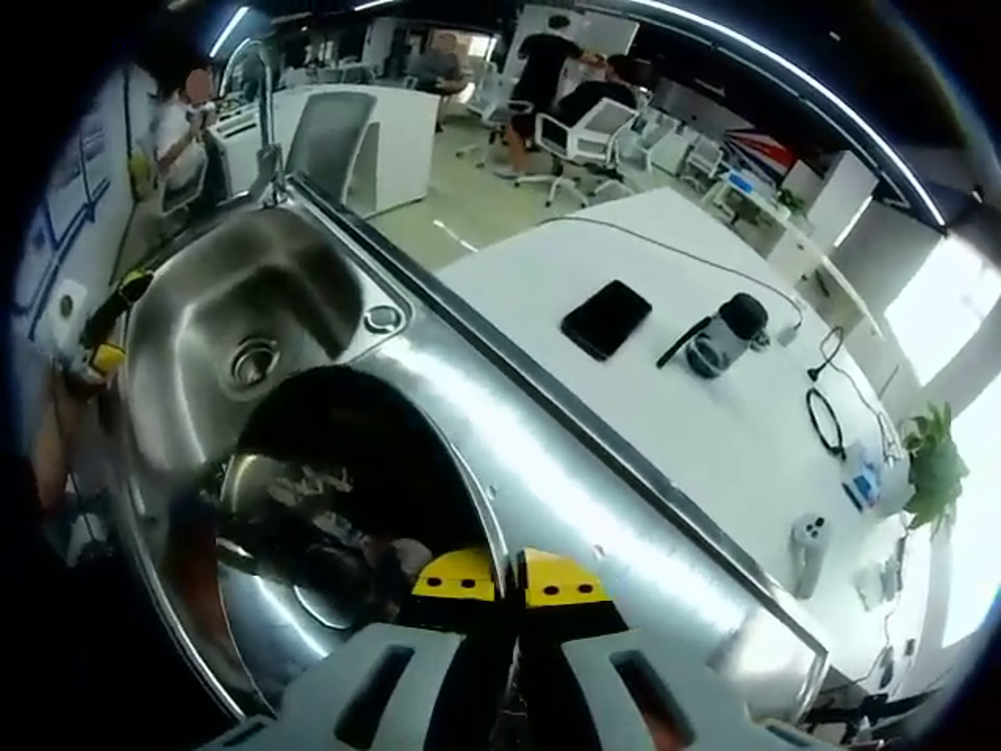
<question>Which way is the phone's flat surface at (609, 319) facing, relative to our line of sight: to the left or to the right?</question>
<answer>right</answer>
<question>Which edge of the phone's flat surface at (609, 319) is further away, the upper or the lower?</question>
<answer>upper</answer>
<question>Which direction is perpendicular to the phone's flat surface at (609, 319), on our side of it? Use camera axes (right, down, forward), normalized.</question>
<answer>(0.20, -0.55, -0.81)</answer>
